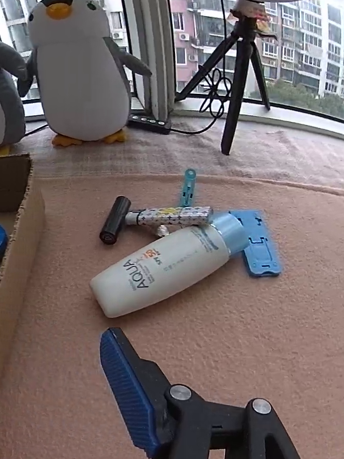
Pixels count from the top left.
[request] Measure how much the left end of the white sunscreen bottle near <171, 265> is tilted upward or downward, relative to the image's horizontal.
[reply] 27° down
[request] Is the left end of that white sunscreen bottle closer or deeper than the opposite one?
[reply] Closer
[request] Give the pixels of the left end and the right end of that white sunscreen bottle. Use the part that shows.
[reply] <96, 301> and <243, 226>
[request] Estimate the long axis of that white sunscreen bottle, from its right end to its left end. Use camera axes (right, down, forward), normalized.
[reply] [-0.82, 0.37, -0.44]
